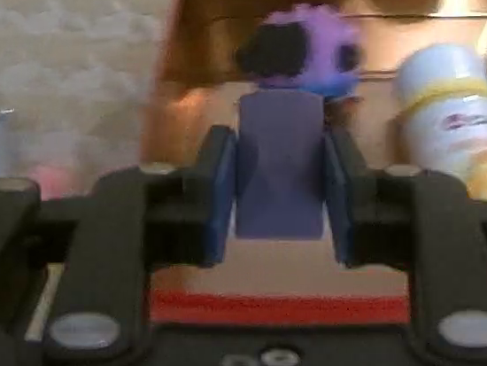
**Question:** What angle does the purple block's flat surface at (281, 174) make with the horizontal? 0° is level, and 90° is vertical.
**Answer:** 24°

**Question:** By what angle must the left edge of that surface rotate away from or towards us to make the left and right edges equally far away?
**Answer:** turn it towards us by 3°

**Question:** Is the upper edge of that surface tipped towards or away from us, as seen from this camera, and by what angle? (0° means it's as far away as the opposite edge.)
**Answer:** away by 5°

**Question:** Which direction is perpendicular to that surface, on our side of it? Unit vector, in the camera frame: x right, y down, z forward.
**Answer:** [-0.11, -0.08, -0.99]

